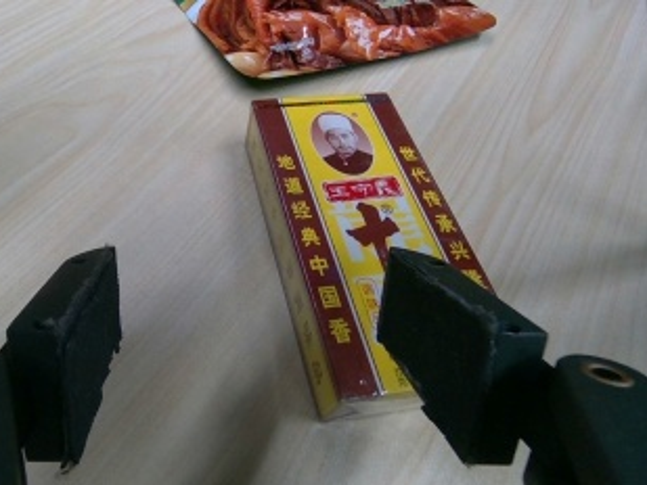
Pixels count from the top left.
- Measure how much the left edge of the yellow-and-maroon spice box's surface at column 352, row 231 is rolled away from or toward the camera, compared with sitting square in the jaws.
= toward by 2°
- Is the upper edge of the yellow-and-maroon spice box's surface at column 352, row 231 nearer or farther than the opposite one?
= farther
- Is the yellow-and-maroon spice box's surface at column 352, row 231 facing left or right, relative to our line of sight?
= right
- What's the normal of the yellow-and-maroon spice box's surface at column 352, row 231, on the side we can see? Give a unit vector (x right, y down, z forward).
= (0.24, -0.55, -0.80)
